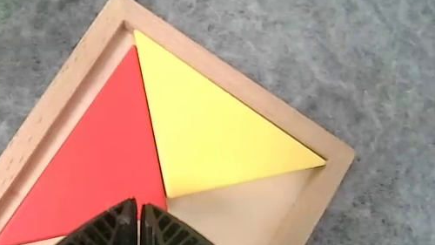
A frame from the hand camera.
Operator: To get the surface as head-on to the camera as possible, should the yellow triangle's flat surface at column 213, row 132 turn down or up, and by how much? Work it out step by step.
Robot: Normal (right, down, forward): [0.28, -0.13, -0.95]
Result: turn it 6 degrees down
